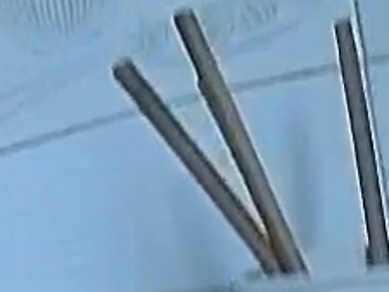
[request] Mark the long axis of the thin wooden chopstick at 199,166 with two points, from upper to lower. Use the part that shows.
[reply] 116,62 and 280,271
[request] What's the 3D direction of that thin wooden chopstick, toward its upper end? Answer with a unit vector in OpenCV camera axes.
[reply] [-0.60, -0.79, -0.12]
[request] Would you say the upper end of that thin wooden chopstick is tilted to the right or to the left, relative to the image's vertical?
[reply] To the left.
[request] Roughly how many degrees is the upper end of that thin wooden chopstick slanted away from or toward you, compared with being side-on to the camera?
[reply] 8° toward me.
